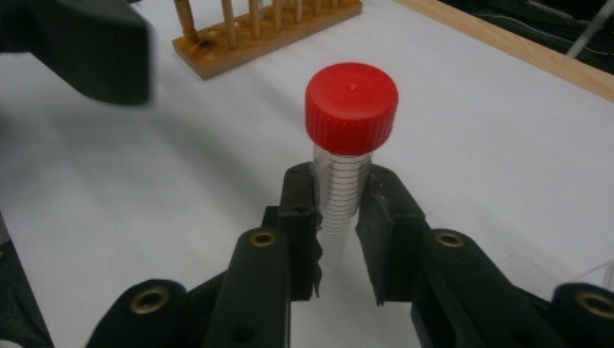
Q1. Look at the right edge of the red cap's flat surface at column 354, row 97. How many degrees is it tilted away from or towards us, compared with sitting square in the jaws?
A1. Away from us by 1 deg

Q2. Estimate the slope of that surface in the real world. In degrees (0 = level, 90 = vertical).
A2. 1 deg

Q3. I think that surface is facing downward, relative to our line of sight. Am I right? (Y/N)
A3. N

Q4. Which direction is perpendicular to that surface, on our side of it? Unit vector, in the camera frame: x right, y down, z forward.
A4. x=0.02, y=-0.58, z=-0.81

